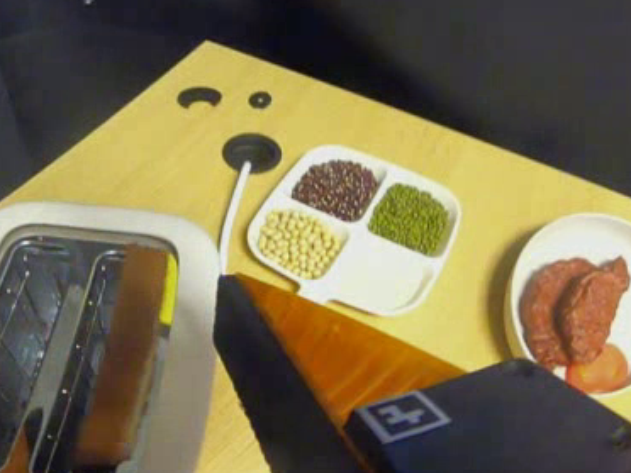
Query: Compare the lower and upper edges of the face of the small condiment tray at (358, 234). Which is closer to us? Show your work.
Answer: Normal (right, down, forward): (0.18, -0.55, -0.81)
Result: the lower edge
